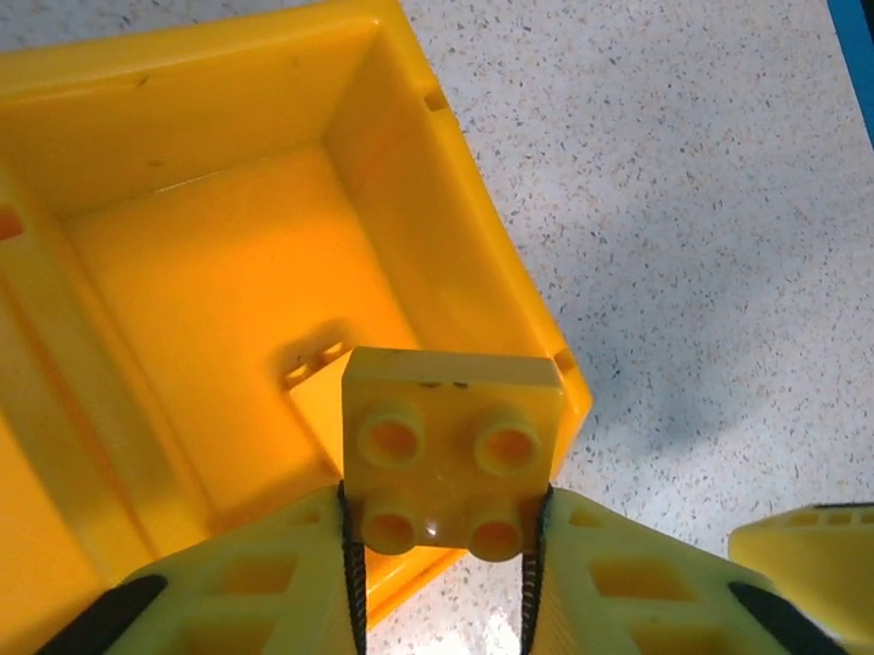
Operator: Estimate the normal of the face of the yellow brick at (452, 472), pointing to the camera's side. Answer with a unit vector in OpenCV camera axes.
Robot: [0.01, 0.26, -0.96]
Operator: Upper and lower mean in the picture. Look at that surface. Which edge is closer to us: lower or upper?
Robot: upper
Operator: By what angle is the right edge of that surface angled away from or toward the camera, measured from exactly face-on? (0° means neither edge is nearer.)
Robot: 2 degrees away
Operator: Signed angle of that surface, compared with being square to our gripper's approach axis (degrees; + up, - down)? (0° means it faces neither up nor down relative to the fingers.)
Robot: 12
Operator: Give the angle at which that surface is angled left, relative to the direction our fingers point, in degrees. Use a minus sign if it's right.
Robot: -2
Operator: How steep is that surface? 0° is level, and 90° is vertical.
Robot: 33 degrees
